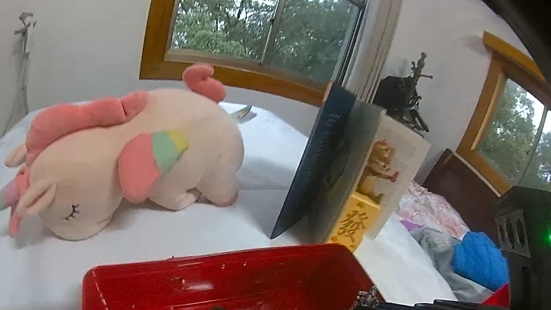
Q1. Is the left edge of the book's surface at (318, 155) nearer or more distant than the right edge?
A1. nearer

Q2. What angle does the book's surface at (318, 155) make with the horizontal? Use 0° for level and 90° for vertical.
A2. 89°

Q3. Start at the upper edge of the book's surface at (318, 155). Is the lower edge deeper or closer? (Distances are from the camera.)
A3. deeper

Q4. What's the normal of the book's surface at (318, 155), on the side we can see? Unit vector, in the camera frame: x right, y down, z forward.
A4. x=0.74, y=0.43, z=-0.52

